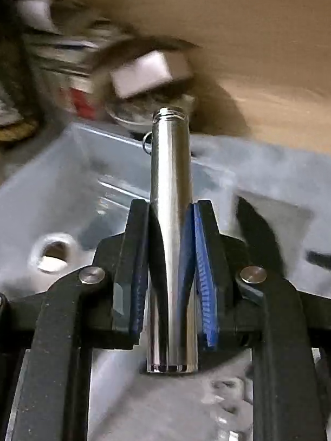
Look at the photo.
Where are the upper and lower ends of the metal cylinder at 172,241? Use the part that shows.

171,108 and 172,373

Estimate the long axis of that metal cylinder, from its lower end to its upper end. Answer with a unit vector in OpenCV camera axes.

[0.00, -0.95, 0.31]

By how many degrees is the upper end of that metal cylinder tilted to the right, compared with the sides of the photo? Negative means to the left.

0

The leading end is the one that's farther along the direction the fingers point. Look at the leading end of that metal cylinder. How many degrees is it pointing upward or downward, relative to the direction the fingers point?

Up by 42°.

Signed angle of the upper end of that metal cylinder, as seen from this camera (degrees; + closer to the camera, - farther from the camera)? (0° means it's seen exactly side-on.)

-17

